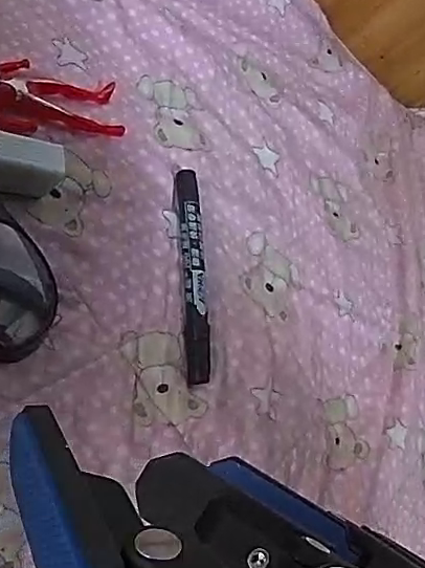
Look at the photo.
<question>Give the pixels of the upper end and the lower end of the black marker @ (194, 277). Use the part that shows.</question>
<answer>(184, 169) and (197, 385)</answer>
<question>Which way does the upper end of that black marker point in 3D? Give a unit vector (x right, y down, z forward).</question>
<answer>x=-0.07, y=-0.95, z=0.29</answer>
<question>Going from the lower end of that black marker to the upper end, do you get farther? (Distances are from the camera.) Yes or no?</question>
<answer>Yes.</answer>
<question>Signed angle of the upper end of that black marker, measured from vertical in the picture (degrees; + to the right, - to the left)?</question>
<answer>-4</answer>
